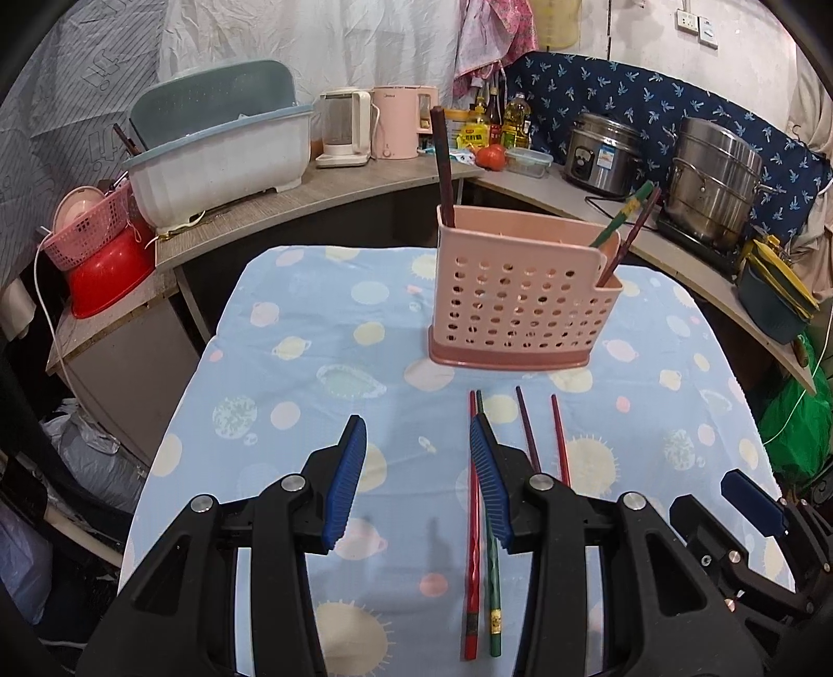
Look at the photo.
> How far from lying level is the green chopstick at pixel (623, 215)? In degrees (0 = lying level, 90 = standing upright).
63°
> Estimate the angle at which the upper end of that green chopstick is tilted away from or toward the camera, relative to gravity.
away by 13°
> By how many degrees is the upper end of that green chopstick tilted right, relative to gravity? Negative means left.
24
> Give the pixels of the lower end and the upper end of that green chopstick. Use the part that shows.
(592, 248) and (652, 182)
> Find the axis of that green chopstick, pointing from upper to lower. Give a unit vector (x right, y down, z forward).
[-0.45, 0.57, 0.68]
